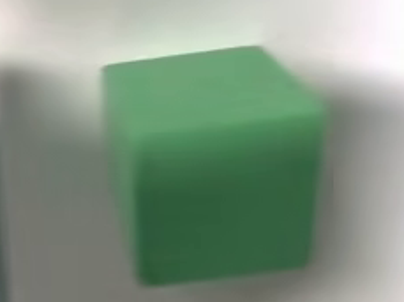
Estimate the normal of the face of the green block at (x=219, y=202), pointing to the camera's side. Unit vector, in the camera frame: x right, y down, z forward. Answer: (0.29, 0.43, -0.86)
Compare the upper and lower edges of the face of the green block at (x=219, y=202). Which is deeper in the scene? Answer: Lower.
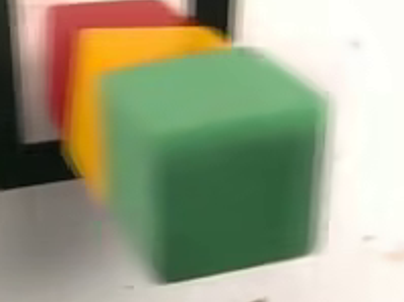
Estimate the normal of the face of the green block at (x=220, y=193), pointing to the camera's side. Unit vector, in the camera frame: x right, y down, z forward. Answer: (0.40, 0.44, -0.81)
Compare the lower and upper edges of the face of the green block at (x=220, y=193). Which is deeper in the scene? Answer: Lower.
